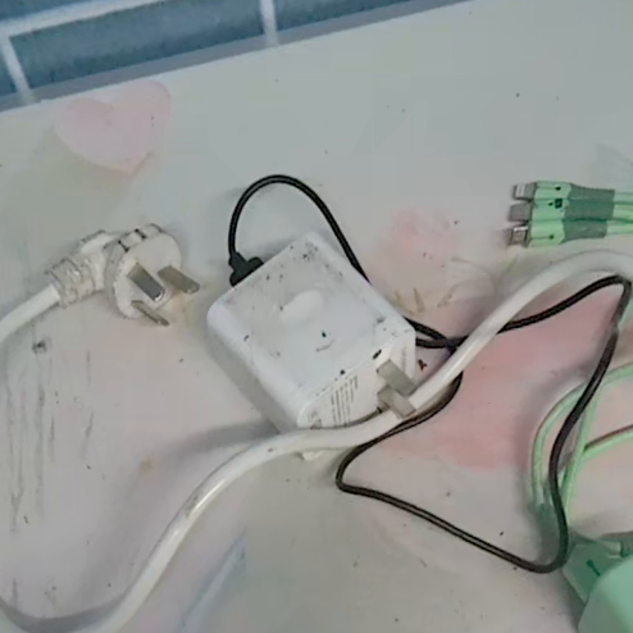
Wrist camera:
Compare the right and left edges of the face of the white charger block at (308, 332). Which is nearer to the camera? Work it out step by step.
Normal (right, down, forward): x=-0.11, y=-0.64, z=-0.76
Result: The right edge

